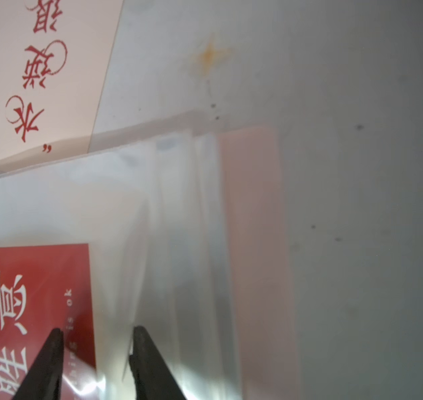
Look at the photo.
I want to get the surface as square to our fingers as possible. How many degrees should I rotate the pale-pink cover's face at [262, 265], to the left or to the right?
turn it 29 degrees to the right
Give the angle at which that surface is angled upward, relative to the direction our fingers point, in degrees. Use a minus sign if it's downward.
25
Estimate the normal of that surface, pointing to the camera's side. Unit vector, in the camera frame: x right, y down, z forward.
x=0.01, y=-0.01, z=-1.00
